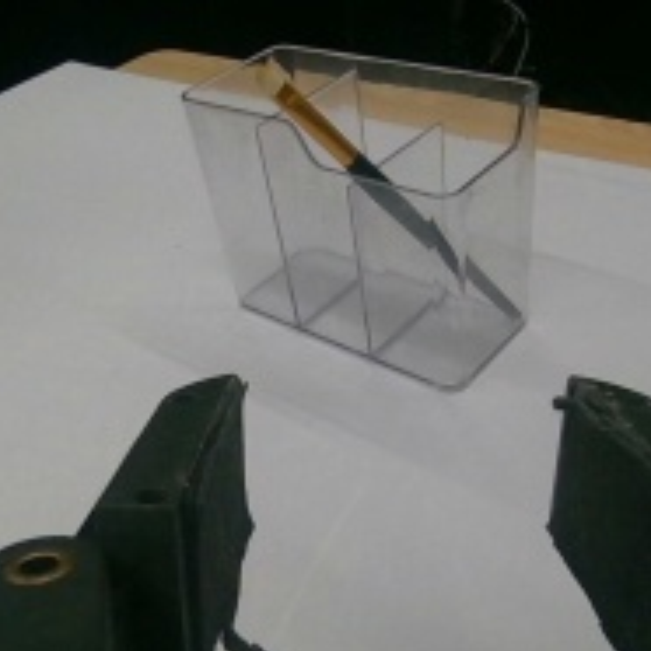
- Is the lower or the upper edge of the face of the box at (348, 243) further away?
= the lower edge
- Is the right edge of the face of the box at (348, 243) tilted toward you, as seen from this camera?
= yes
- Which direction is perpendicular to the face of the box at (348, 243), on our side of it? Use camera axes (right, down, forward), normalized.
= x=-0.64, y=0.54, z=-0.55
